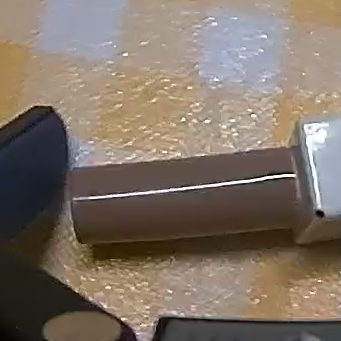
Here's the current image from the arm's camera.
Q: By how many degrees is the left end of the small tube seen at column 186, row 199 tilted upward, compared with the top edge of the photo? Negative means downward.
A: -6
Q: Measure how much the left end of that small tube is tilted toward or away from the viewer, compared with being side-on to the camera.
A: toward by 2 deg
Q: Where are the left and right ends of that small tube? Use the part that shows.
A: column 70, row 209 and column 301, row 186
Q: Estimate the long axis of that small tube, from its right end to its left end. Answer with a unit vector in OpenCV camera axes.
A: x=-0.99, y=0.10, z=-0.02
